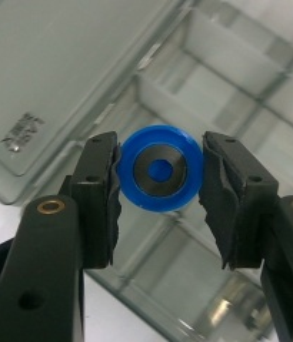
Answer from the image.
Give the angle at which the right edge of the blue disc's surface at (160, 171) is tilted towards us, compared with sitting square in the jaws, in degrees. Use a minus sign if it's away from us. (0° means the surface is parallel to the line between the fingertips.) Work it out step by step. Normal (right, down, forward): (0.04, 0.07, -1.00)
Line between the fingertips: (1.00, 0.00, 0.02)
Result: -1
